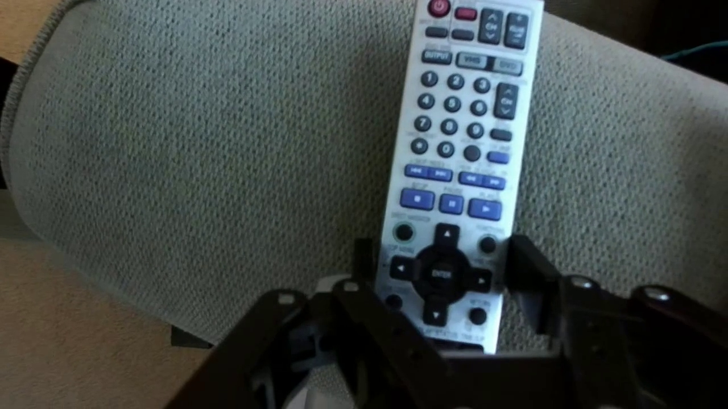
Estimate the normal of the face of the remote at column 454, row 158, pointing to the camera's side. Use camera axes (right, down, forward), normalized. [-0.05, -0.05, -1.00]
